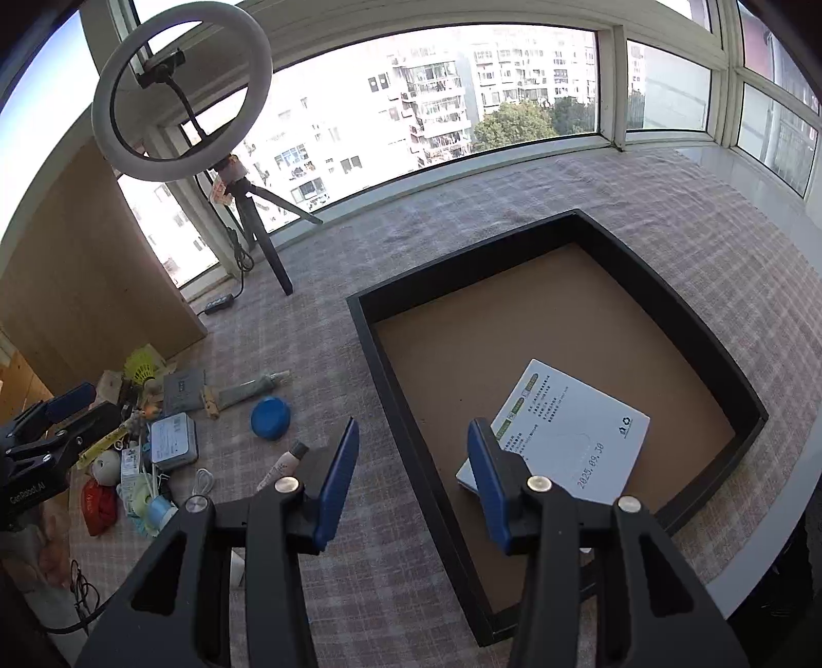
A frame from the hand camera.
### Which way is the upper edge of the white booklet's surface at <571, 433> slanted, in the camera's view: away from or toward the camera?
away from the camera

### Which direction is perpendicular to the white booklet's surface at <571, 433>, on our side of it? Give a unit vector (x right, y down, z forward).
(-0.22, -0.59, -0.78)

